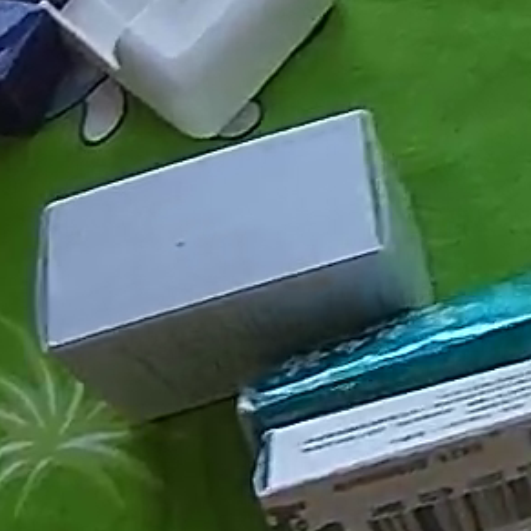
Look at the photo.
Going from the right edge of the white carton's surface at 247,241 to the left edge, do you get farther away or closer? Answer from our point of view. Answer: Farther away
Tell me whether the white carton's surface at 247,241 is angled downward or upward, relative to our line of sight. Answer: Upward
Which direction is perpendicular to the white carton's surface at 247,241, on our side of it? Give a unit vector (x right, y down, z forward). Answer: x=-0.35, y=-0.44, z=-0.82
